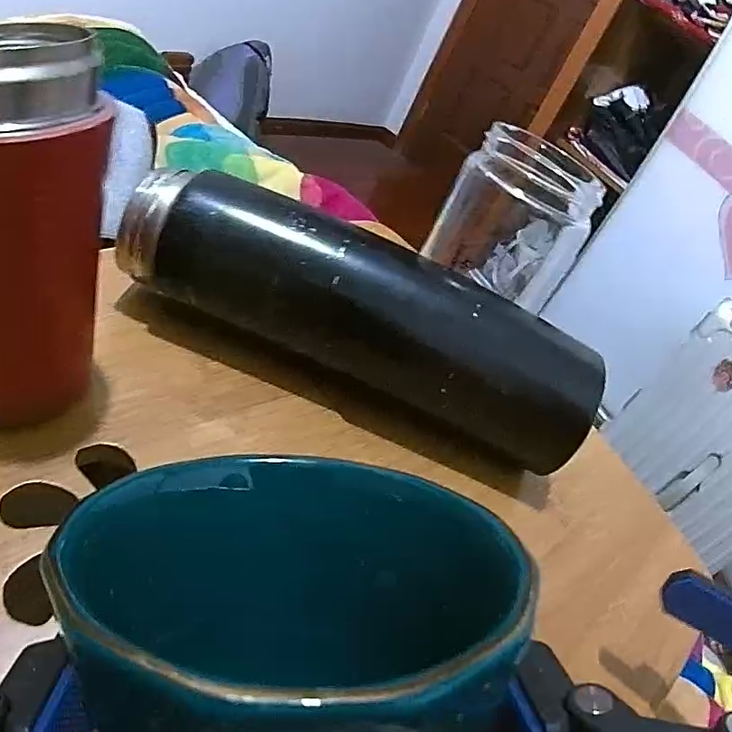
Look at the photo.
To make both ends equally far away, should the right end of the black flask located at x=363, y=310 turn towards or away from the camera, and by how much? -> Turn it 3 deg towards the camera
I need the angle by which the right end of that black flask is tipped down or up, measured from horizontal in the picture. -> 26 deg down
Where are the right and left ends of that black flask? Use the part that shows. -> x=589, y=433 and x=126, y=208
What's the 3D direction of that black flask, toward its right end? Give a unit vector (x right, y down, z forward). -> [0.90, 0.44, 0.09]
